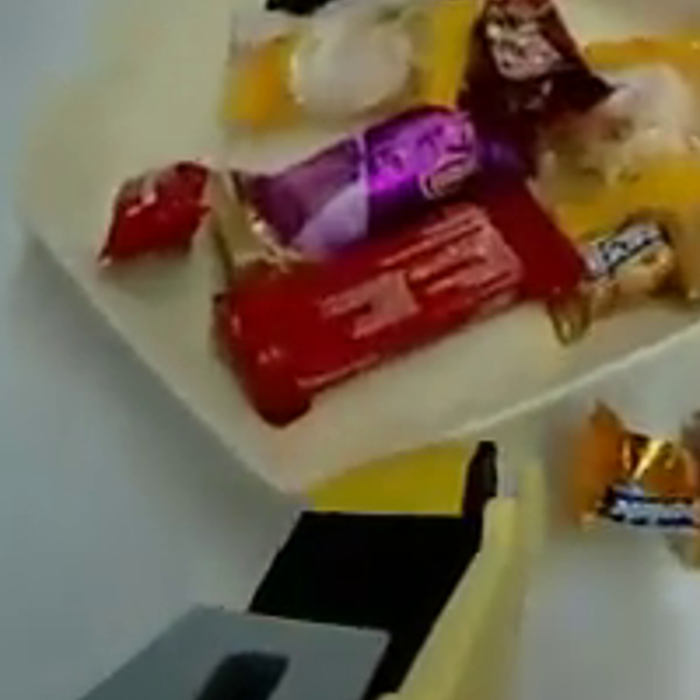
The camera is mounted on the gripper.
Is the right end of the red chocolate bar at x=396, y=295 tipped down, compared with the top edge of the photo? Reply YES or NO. NO
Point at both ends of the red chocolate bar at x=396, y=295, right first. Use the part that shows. x=565, y=223 and x=228, y=364
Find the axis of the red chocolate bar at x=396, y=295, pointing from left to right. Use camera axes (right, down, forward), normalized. [0.91, -0.40, 0.06]
